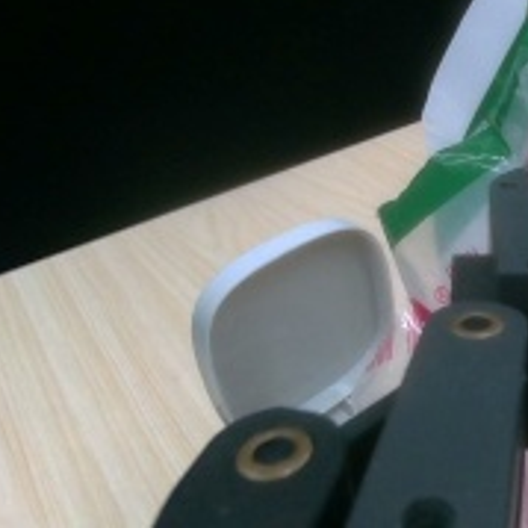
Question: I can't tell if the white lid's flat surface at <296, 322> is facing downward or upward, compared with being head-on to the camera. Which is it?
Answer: Downward

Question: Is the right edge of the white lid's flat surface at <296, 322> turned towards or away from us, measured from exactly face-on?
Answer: Away from us

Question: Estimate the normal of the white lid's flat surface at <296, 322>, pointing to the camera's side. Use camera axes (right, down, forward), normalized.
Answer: (0.54, 0.44, -0.72)

